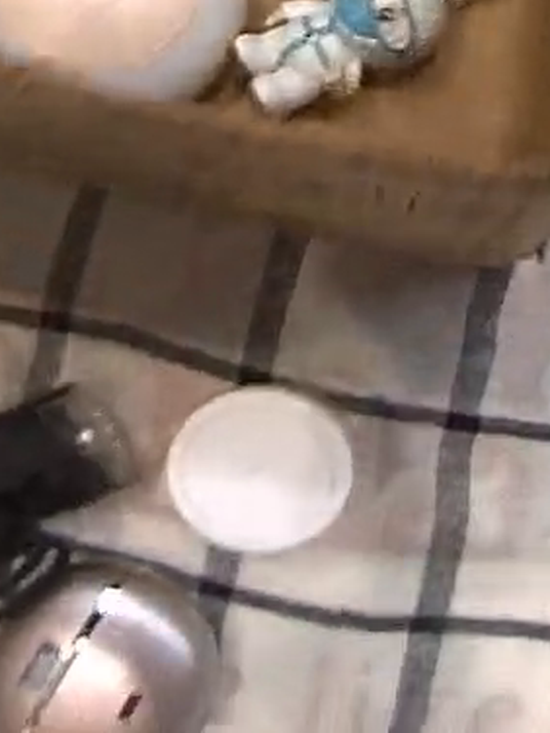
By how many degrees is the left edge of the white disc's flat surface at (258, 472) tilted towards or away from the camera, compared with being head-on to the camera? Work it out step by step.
Normal (right, down, forward): [-0.08, 0.03, -1.00]
Result: 5° away.
